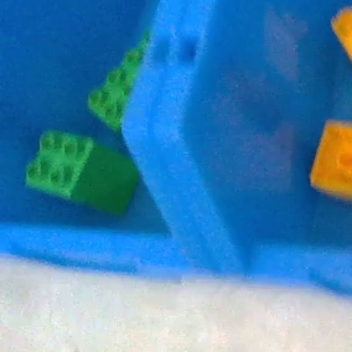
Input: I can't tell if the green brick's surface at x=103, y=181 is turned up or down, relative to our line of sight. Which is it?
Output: down
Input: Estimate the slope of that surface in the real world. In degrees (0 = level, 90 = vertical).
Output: 87 degrees
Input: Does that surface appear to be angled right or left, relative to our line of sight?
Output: right
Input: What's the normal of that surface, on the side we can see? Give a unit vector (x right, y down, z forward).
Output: (0.70, 0.16, -0.69)
